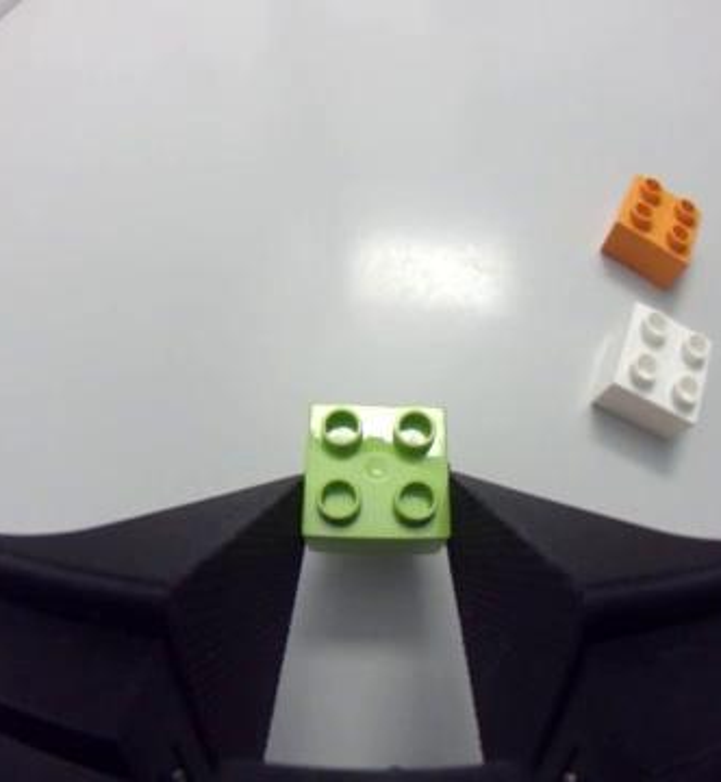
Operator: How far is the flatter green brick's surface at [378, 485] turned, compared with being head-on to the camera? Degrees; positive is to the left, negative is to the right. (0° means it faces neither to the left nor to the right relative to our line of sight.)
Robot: -2
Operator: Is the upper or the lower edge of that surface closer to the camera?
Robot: Lower
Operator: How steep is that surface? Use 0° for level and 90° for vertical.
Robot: 8°
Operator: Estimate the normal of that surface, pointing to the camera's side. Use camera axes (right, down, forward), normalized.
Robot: x=0.00, y=-0.45, z=-0.89
